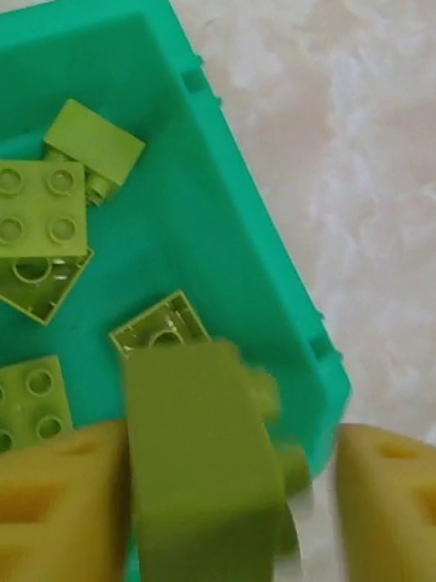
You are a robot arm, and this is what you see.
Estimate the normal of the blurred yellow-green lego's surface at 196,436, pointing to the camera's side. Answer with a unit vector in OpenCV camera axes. [0.01, -0.76, -0.65]
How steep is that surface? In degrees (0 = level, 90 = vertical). 48 degrees
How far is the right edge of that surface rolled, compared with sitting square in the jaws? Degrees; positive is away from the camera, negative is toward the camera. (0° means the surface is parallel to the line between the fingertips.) 2
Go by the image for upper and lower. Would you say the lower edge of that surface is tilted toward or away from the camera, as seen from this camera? Toward the camera
